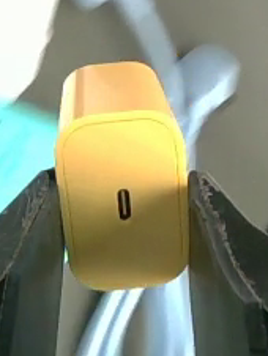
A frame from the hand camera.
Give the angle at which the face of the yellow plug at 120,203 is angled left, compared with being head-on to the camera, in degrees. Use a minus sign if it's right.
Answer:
-2
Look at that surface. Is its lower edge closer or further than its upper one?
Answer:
Further.
